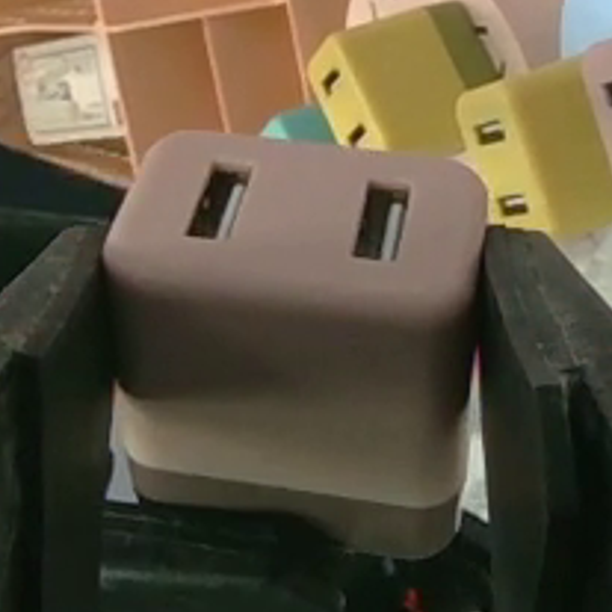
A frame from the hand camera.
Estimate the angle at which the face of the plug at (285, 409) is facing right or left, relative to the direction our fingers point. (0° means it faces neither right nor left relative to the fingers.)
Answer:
9 deg left
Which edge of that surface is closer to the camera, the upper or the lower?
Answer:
upper
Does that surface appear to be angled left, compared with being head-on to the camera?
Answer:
yes
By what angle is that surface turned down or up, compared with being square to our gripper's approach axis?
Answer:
15 deg up
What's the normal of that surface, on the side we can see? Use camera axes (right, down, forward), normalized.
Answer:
x=-0.17, y=0.69, z=-0.70
